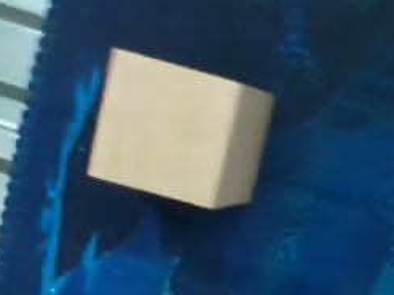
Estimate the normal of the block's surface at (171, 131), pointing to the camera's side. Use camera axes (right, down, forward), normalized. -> (-0.33, 0.01, -0.94)
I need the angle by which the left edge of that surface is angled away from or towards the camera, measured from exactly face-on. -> 21° away.
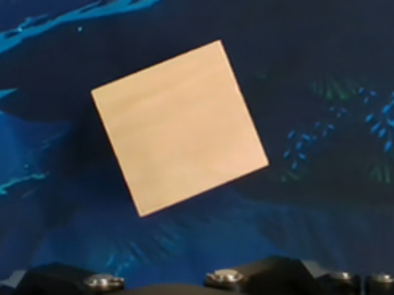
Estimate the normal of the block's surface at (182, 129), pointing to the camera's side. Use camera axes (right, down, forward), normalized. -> (0.09, 0.07, -0.99)
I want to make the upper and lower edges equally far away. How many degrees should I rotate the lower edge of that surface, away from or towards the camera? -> Turn it 3° towards the camera.
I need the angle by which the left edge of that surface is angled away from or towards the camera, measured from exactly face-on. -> 4° towards.
